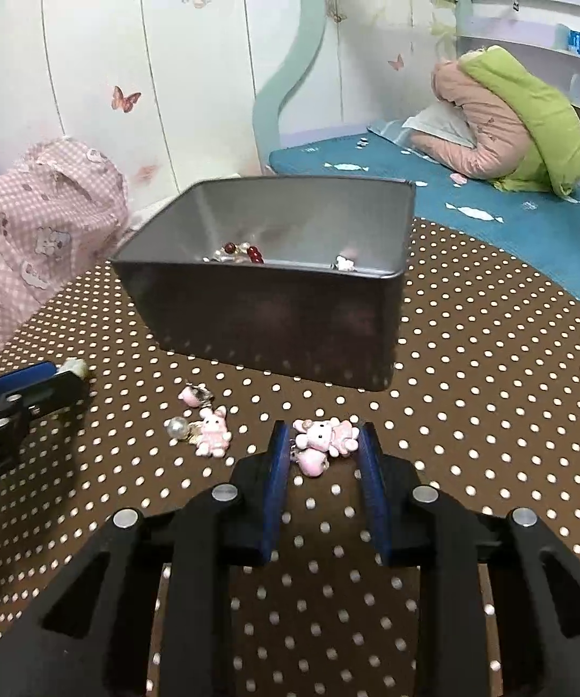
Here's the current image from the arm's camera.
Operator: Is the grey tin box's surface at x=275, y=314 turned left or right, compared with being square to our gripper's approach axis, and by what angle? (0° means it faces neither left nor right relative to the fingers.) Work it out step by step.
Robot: Normal (right, down, forward): [-0.33, 0.75, -0.58]
Fingers: [0.09, -0.25, 0.96]
Result: Left by 19 degrees
